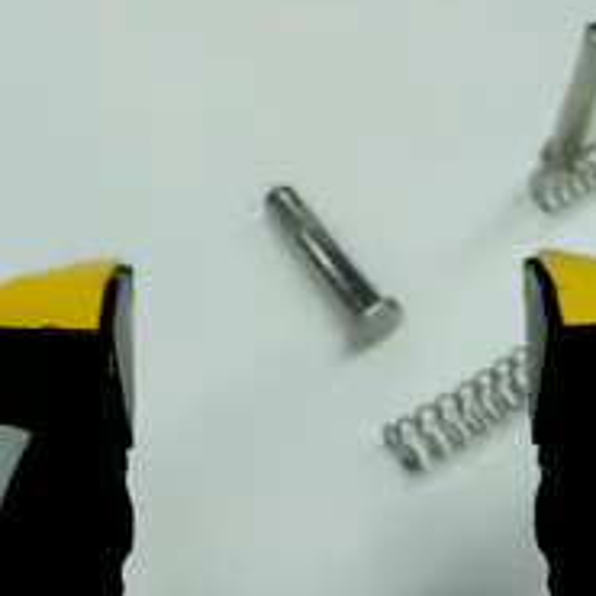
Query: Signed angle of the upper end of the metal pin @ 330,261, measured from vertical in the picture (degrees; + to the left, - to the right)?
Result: 38
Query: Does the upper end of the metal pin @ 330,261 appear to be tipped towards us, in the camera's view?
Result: no
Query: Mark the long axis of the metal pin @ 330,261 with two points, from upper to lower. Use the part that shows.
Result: 273,187 and 388,334
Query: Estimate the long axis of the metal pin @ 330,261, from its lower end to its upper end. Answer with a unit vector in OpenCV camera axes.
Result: [-0.48, -0.70, 0.53]
